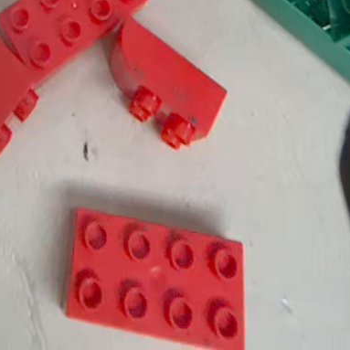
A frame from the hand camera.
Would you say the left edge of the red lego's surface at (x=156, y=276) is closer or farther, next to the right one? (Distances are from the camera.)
Closer.
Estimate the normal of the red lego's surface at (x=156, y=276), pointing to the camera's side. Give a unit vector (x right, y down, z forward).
(0.25, -0.07, -0.97)
